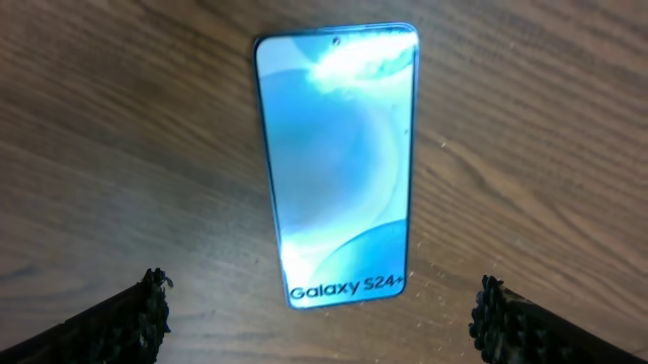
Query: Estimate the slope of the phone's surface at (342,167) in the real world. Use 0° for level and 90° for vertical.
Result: 0 degrees
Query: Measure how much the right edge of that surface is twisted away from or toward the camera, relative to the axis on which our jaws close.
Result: 7 degrees away
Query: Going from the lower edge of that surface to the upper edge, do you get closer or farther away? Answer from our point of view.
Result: closer
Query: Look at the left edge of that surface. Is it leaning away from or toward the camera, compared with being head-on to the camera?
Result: toward
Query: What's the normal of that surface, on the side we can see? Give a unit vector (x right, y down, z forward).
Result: (0.13, 0.39, -0.91)
